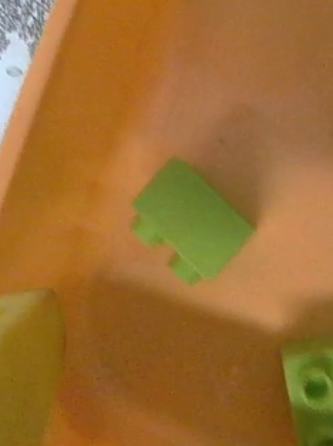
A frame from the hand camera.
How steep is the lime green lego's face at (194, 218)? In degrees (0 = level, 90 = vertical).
2°
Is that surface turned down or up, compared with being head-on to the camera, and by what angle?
up by 2°
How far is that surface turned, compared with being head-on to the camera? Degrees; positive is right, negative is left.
-9
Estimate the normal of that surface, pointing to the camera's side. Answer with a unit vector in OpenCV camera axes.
x=-0.20, y=-0.04, z=-0.98
